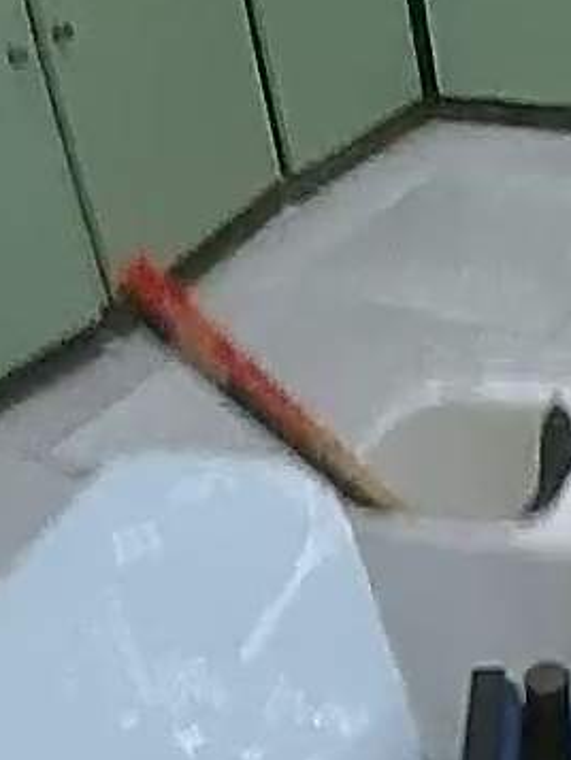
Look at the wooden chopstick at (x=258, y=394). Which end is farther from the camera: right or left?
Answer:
the right end
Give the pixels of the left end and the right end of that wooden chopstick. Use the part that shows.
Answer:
(x=123, y=269) and (x=395, y=518)
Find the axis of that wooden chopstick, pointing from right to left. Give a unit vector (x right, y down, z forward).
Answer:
[-0.68, -0.62, -0.39]
